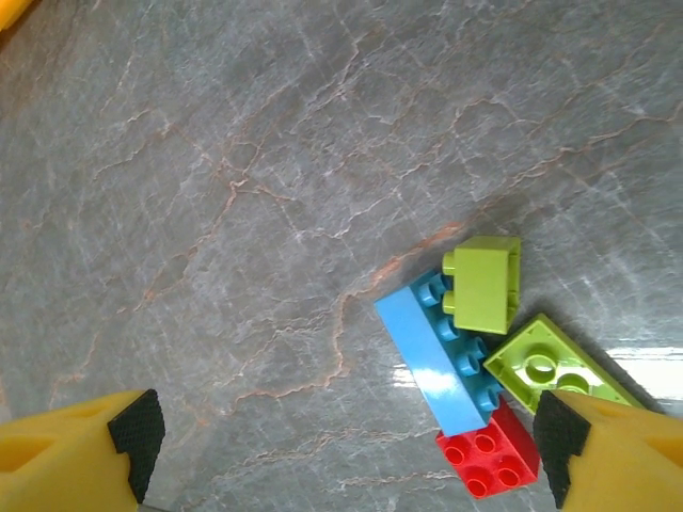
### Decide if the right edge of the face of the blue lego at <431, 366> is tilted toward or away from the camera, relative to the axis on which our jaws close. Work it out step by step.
Normal (right, down, forward): (-0.51, 0.20, -0.84)
Line between the fingertips: (1.00, 0.00, -0.01)
Result: Toward

